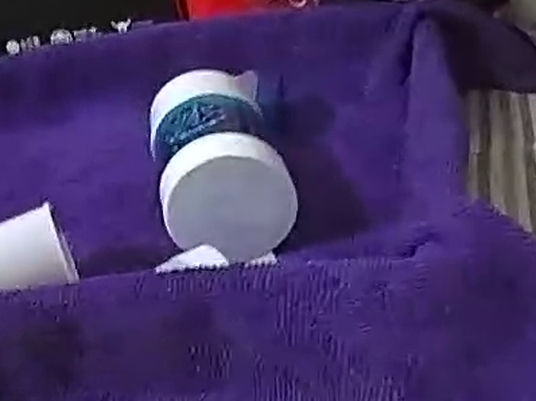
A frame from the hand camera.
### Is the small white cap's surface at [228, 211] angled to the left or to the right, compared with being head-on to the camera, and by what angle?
9 degrees right

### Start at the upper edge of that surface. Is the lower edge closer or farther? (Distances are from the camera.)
farther

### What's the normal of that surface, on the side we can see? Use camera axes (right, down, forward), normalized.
(0.17, 0.42, -0.89)

